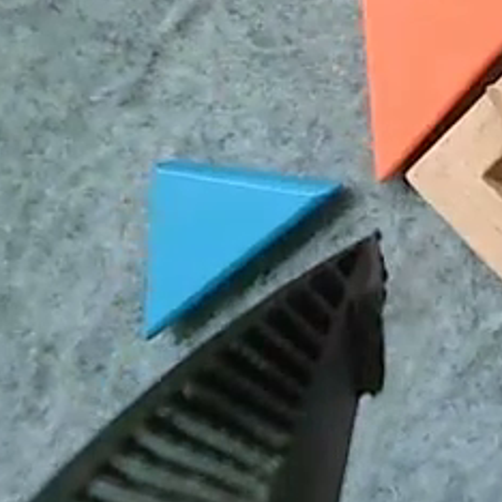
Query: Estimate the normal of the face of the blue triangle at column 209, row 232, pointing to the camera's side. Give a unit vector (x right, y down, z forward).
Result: x=-0.37, y=0.20, z=-0.91
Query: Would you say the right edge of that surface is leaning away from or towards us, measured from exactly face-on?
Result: Towards us
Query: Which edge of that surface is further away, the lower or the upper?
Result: The lower edge
